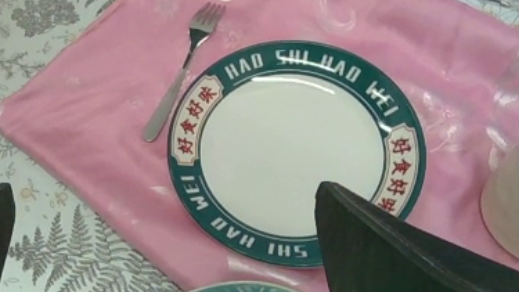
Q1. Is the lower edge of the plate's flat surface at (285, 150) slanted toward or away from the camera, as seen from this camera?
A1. toward the camera

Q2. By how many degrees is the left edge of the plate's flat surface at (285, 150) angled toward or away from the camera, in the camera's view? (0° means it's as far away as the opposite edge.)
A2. 4° toward the camera

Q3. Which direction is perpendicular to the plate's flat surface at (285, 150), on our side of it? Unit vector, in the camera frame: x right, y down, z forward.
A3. x=0.02, y=-0.43, z=-0.90

